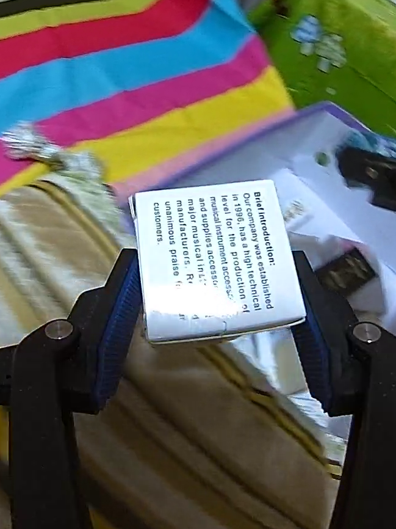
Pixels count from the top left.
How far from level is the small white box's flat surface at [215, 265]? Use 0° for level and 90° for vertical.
19°
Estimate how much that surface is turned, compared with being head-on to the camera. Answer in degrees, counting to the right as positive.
7
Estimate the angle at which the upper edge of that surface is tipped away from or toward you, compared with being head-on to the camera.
away by 14°
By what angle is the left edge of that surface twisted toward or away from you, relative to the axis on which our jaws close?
toward by 5°
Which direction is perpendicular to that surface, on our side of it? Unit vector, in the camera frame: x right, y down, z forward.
x=0.07, y=-0.24, z=-0.97
